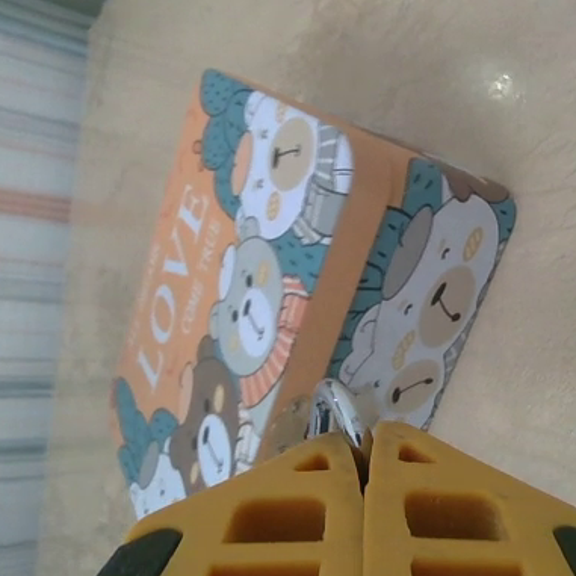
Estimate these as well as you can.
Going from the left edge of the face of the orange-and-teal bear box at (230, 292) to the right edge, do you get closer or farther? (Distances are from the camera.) closer
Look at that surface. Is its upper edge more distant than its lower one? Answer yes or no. yes
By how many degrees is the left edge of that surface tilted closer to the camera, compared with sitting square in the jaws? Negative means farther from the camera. -50
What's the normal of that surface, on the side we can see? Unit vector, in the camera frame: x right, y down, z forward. x=-0.85, y=-0.08, z=-0.52
